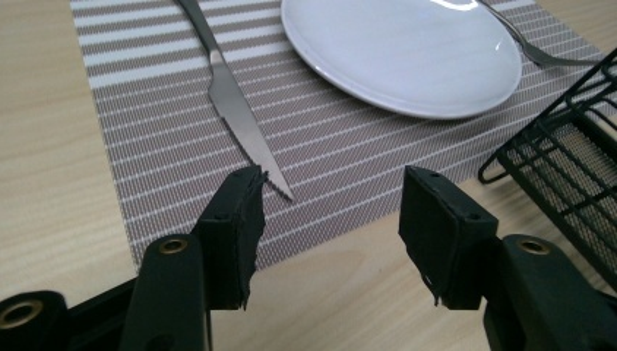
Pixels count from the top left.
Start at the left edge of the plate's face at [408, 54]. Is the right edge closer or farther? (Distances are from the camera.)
farther
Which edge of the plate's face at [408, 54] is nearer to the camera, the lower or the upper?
the lower edge
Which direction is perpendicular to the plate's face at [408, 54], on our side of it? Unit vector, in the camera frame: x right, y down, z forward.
x=0.13, y=-0.52, z=-0.84
